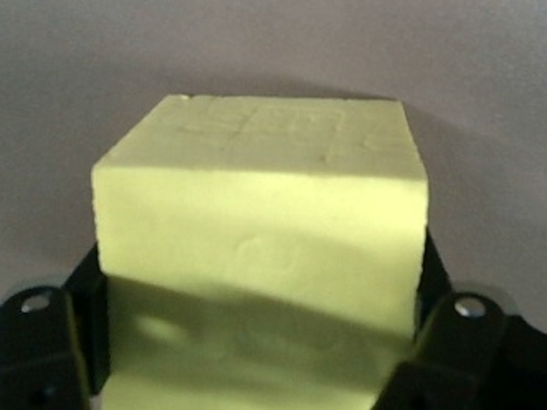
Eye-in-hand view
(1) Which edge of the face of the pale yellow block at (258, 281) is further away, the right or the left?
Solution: Left.
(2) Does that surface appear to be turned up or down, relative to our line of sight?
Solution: Down.
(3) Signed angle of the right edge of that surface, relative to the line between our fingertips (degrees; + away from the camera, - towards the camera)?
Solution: -3
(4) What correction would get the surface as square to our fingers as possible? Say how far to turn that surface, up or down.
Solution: Turn it up by 5 degrees.
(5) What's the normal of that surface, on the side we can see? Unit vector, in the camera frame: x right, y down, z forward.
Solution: x=-0.11, y=0.44, z=-0.89
